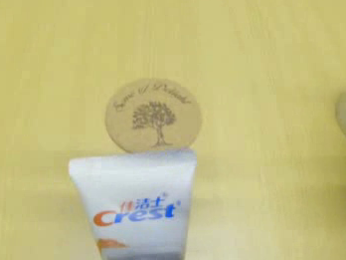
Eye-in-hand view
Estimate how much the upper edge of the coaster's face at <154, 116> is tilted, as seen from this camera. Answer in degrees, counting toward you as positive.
-35
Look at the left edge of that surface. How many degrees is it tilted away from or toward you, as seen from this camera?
Toward by 2°
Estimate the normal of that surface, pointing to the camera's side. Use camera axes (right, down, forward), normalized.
x=0.09, y=-0.52, z=-0.85
